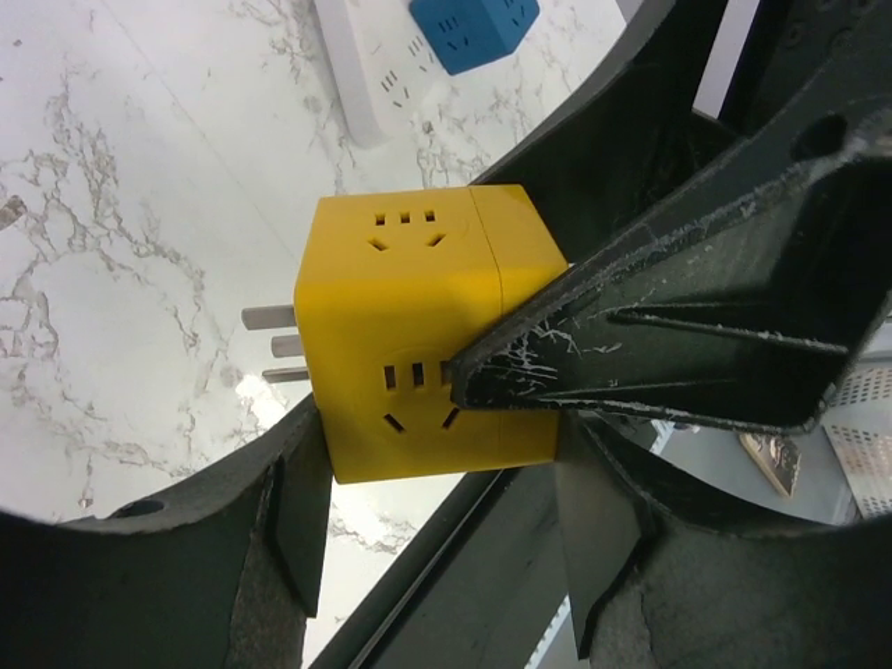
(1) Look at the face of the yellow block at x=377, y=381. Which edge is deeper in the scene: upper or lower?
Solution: the lower edge
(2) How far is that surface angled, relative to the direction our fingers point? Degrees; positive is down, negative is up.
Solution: -17
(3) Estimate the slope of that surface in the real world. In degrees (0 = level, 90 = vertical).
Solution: 48 degrees
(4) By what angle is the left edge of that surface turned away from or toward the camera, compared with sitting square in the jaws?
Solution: 7 degrees toward the camera
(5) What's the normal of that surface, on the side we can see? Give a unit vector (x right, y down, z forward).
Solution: [0.12, 0.54, -0.83]
